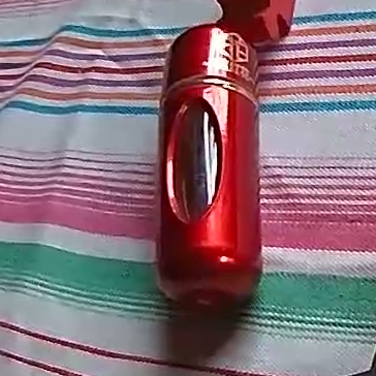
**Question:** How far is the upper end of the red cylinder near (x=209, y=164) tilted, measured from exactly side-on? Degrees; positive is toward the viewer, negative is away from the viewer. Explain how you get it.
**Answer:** Ends: upper (x=212, y=25); lower (x=215, y=304)
Axis, lower to upper (right, down, forward): x=0.00, y=-0.91, z=0.42
Result: -28

